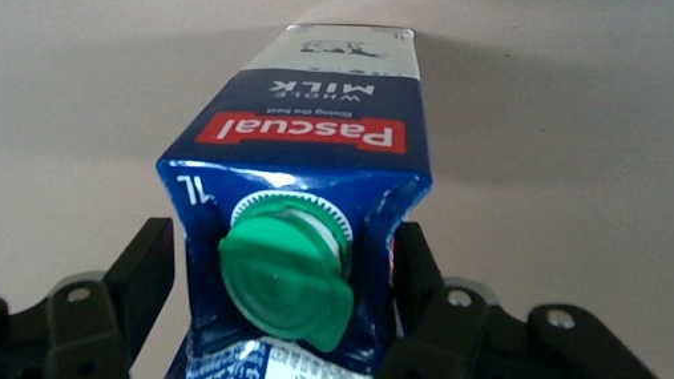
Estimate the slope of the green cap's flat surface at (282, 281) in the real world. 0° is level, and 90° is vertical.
11 deg.
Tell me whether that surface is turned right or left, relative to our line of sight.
Left.
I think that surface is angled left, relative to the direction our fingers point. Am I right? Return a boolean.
True
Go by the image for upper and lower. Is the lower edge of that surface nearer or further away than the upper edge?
Further away.
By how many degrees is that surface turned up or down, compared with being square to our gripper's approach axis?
9 deg down.
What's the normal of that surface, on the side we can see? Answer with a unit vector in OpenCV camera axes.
[-0.27, 0.45, -0.85]
